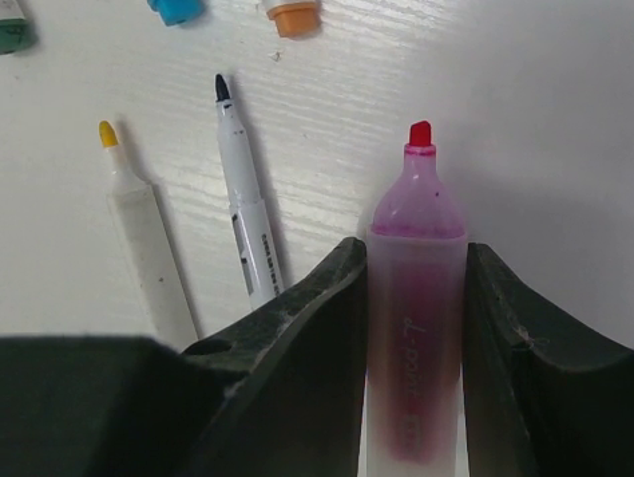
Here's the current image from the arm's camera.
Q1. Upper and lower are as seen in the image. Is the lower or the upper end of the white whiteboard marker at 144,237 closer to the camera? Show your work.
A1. Ends: lower 181,349; upper 106,121
Axis, upper to lower (right, down, forward): [0.23, 0.93, 0.29]
Result: the upper end

